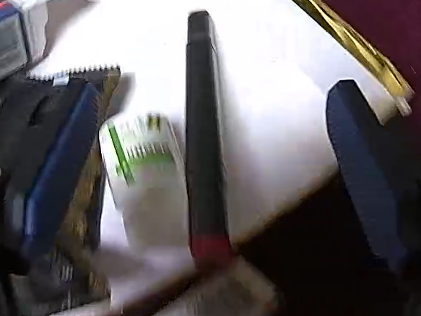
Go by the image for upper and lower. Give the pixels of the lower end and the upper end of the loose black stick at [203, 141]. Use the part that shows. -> [211, 269] and [197, 11]
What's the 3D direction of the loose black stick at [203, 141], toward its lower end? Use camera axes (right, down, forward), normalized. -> x=0.05, y=0.75, z=-0.66
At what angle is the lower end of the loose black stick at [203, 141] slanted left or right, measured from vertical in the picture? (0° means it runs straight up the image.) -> 3 degrees right
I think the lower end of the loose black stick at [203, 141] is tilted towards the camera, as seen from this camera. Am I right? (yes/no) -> Yes
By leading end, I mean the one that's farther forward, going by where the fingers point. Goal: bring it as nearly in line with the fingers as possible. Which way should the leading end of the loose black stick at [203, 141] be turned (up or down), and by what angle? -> Turn it 9 degrees down
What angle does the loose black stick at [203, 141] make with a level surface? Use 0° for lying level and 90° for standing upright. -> 21 degrees
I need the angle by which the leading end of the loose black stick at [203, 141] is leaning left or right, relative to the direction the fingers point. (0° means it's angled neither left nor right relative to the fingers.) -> 3 degrees left
